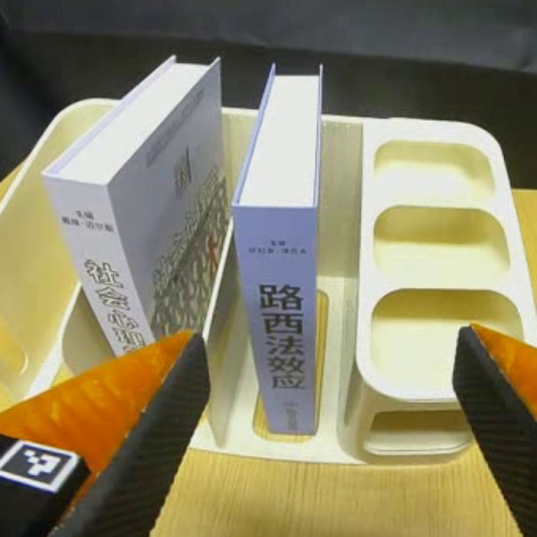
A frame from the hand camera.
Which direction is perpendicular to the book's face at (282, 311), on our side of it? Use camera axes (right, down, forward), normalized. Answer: x=-0.07, y=0.71, z=-0.70
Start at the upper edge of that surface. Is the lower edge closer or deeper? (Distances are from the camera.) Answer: Deeper
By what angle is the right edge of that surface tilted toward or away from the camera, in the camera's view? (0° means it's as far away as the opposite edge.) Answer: 4 degrees toward
